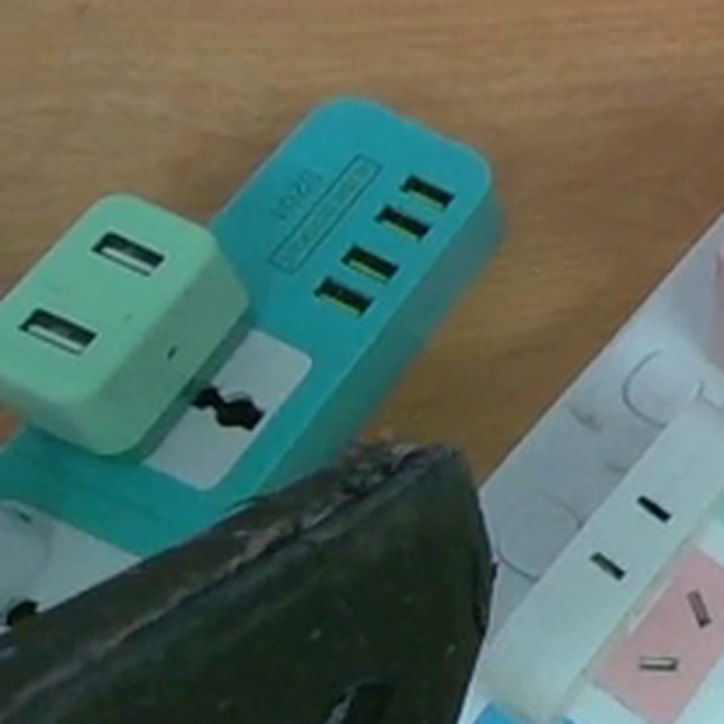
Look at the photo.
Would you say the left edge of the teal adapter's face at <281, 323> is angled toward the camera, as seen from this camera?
No.
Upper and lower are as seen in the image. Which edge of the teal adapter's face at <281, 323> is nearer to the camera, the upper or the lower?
Lower.
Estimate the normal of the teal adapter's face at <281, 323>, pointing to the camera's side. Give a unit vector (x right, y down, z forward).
(-0.13, -0.35, -0.93)
